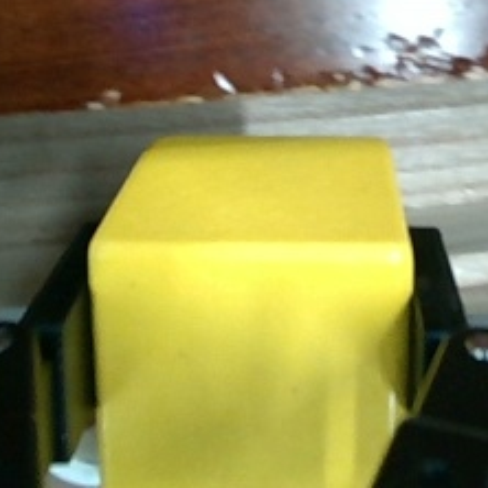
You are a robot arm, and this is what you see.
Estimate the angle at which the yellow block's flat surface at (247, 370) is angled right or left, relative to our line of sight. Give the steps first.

Normal (right, down, forward): [-0.08, 0.41, -0.91]
Result: Left by 5°

